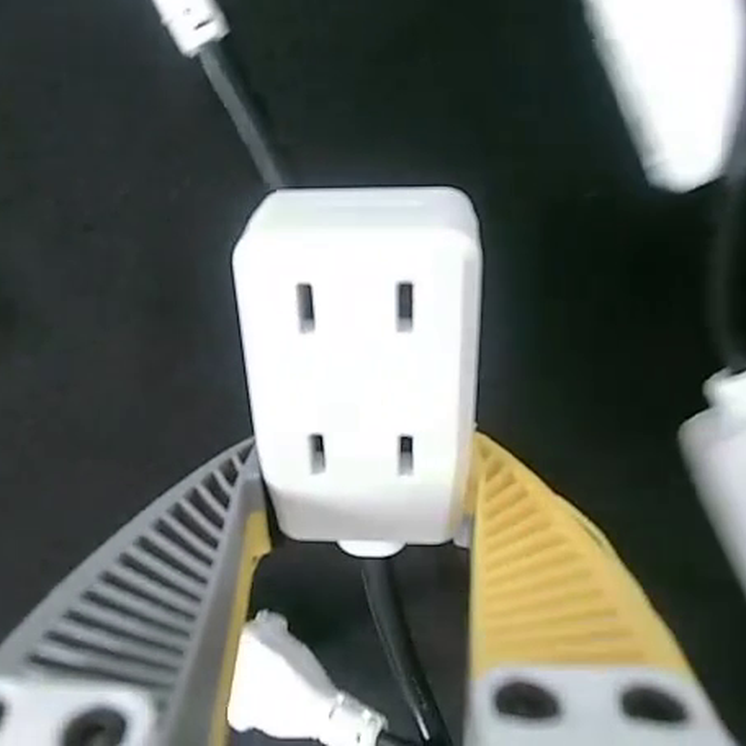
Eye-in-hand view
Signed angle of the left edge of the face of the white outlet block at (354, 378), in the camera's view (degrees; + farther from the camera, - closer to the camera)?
4
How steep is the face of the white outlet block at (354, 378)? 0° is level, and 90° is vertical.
20 degrees.
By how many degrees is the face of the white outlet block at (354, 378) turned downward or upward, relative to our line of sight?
29 degrees down.
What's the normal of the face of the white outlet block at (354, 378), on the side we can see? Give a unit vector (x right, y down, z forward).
(-0.03, 0.48, -0.88)
